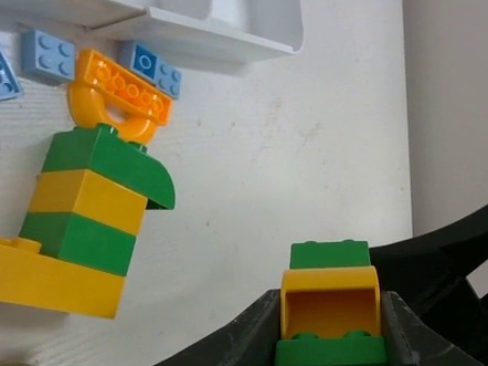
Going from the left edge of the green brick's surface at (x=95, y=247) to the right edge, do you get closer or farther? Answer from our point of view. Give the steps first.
Normal (right, down, forward): (0.78, -0.05, -0.63)
Result: Farther
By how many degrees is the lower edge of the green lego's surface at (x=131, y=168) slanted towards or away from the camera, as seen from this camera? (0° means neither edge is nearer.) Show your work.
Normal (right, down, forward): (0.78, -0.04, -0.63)
Result: 5° towards the camera
